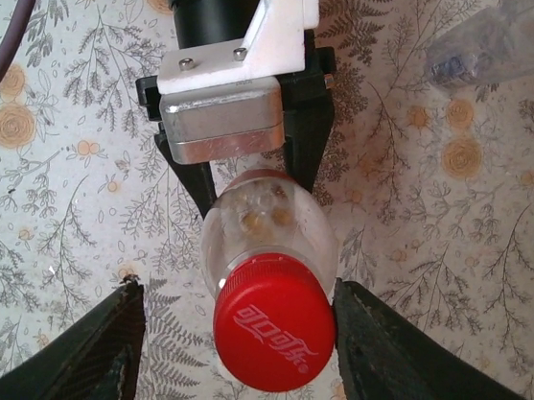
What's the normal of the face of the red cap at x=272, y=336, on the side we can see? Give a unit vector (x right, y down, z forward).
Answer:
[0.05, 0.23, -0.97]
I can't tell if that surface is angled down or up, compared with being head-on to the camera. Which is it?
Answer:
Down.
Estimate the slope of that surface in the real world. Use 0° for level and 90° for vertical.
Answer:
9°.
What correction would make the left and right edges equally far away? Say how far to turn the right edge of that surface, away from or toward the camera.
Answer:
Turn it toward the camera by 4°.
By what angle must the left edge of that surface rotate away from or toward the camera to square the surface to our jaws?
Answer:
Turn it toward the camera by 2°.
